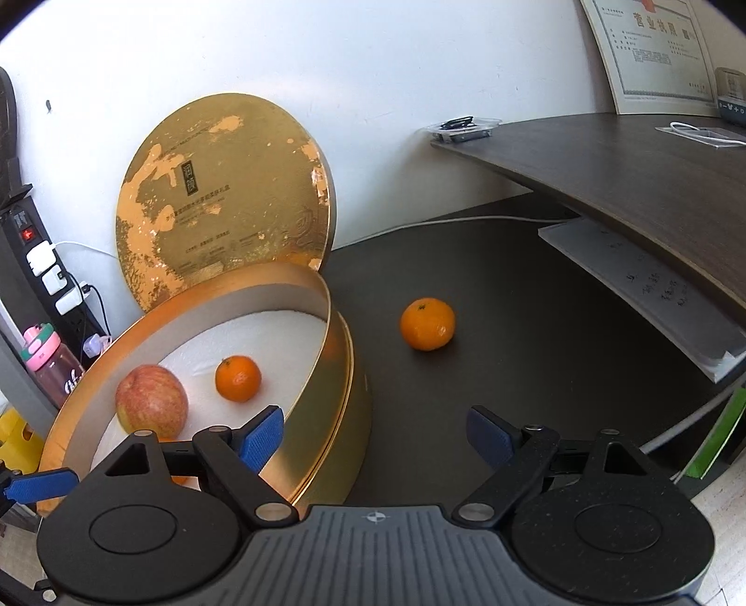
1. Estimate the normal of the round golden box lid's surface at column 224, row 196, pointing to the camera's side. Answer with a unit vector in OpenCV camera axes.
x=-0.10, y=0.22, z=-0.97
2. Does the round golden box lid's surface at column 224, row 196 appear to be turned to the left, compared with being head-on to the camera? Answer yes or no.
Yes
